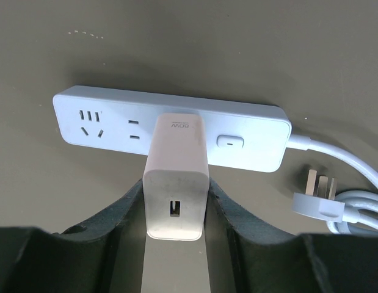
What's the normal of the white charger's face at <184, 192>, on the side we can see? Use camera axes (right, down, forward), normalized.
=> [-0.01, 0.46, -0.89]
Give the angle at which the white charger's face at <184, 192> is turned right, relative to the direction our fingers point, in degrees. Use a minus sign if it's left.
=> -3
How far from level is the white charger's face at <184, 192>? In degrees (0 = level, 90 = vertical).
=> 10 degrees
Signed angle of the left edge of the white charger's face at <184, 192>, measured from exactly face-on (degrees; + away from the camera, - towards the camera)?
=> 2
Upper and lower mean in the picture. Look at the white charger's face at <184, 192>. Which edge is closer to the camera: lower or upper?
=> Upper
